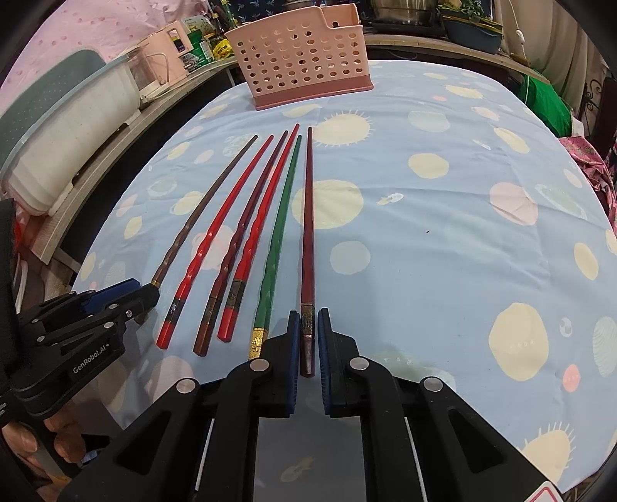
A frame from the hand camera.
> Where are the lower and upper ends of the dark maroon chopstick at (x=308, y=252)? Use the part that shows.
(x=307, y=377) and (x=309, y=127)
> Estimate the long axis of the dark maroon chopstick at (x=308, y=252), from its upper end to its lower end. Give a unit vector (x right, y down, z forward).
[-0.01, 0.83, -0.56]
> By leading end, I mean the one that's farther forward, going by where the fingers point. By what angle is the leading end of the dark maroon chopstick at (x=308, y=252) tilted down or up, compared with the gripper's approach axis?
43° up.
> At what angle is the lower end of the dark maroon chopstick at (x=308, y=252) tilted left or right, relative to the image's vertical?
1° left.
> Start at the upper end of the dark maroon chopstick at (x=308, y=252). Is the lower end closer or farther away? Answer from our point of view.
Closer.
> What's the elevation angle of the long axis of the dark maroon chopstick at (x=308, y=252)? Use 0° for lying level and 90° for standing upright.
1°.
